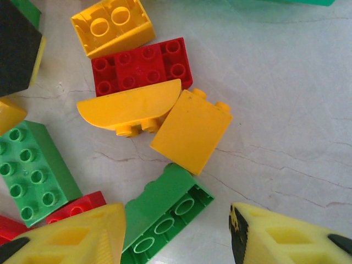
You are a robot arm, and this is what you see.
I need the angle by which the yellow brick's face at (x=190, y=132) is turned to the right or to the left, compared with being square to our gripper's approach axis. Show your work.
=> Normal (right, down, forward): x=-0.07, y=-0.14, z=-0.99
Fingers: x=-0.01, y=-0.44, z=0.90
Result: left by 5 deg
